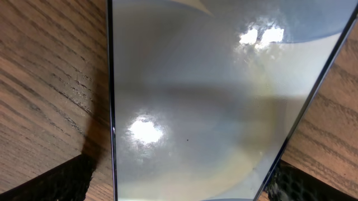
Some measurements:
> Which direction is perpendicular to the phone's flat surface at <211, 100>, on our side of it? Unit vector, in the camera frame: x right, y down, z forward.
(-0.02, 0.45, -0.89)
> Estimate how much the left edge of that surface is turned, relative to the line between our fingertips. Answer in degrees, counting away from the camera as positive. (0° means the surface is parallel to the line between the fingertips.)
1
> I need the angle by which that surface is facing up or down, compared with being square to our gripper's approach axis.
1° down
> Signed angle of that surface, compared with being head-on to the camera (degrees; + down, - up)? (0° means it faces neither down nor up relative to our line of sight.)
27
